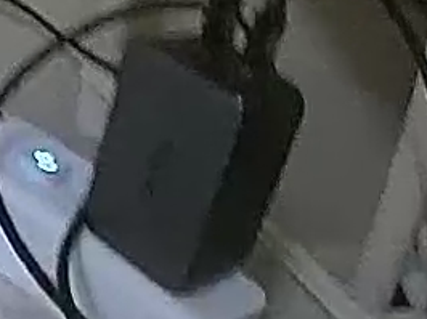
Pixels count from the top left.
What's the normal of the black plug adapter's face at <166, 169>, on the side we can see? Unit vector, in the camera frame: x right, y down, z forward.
x=-0.49, y=0.19, z=-0.85
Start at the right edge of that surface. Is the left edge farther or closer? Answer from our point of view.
farther
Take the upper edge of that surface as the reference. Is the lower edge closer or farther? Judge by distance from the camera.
farther
